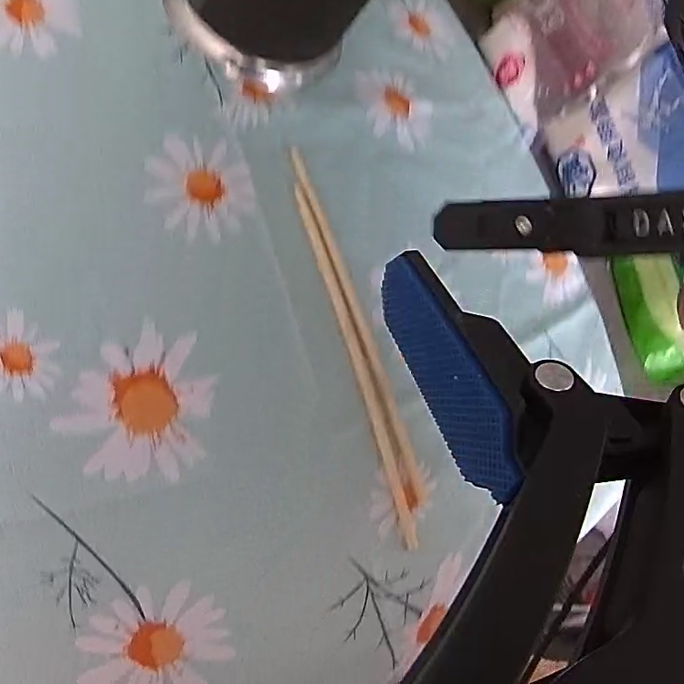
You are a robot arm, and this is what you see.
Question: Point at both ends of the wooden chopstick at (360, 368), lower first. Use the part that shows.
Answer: (415, 550) and (296, 185)

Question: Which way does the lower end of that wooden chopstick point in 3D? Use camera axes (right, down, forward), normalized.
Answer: [0.32, 0.95, -0.04]

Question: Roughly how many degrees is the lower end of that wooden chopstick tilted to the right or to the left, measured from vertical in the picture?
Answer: 18° to the right

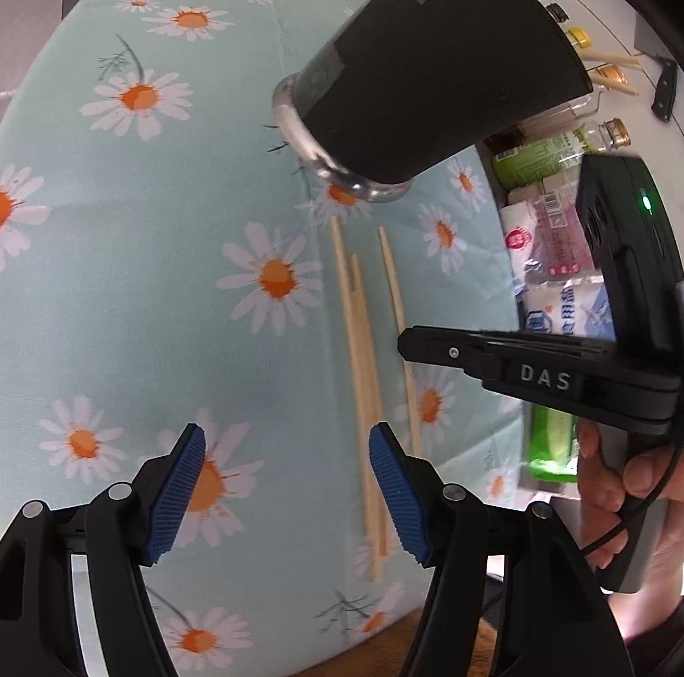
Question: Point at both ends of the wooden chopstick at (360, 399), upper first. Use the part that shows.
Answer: (333, 216) and (372, 582)

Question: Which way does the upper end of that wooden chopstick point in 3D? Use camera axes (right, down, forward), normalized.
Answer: [-0.13, -0.99, 0.01]

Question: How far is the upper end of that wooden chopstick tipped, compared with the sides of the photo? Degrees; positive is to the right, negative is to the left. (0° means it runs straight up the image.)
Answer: -6

